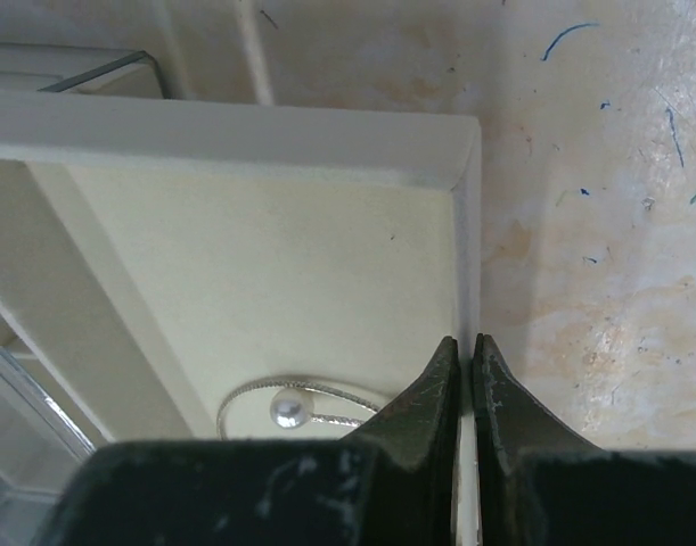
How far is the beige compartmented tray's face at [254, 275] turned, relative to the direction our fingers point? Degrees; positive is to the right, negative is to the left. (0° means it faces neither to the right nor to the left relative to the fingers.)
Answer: -8
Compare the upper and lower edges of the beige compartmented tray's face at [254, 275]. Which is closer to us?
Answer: upper
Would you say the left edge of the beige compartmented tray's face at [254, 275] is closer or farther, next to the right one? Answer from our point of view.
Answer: farther
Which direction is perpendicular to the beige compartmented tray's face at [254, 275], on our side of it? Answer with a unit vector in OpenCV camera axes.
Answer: [-0.34, 0.60, -0.72]
